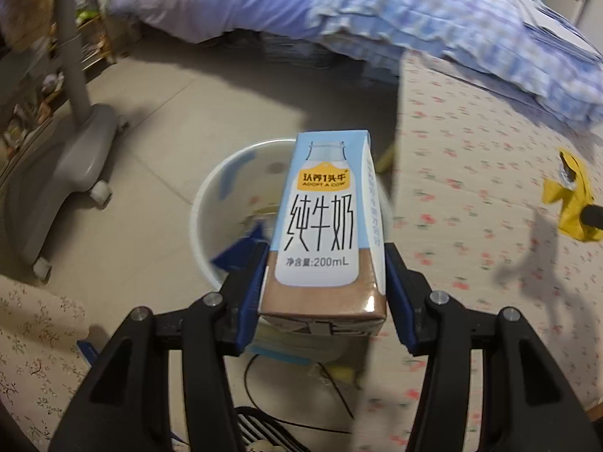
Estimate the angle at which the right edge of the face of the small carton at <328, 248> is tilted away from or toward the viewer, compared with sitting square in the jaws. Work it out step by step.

Normal (right, down, forward): (-0.13, -0.52, -0.84)
Line between the fingertips: (1.00, 0.01, -0.08)
Result: Toward by 4 degrees.

